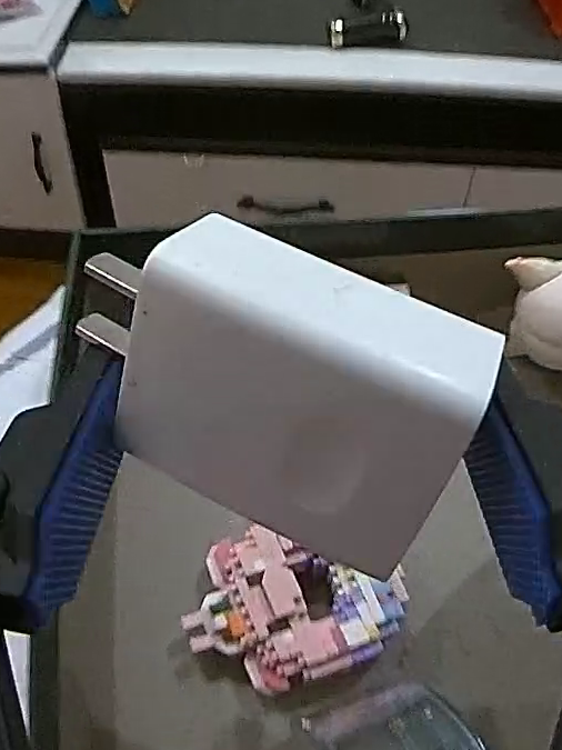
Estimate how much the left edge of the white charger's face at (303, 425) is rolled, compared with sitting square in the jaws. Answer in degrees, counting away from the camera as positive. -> 22
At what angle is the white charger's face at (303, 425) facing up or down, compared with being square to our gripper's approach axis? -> 3 degrees down
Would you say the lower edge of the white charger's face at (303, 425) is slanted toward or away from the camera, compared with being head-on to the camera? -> Away
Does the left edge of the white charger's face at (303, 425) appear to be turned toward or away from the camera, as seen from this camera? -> Away
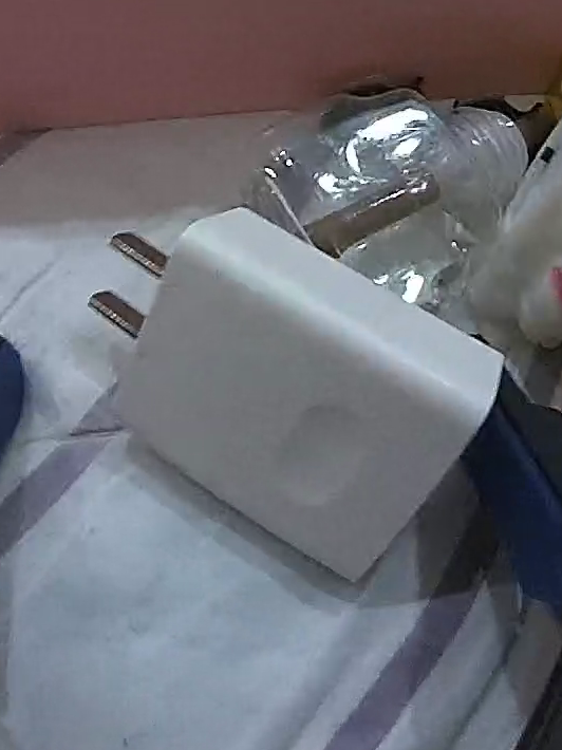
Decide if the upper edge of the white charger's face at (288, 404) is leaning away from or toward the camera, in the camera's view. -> Toward
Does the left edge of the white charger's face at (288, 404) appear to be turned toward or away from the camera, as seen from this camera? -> Away
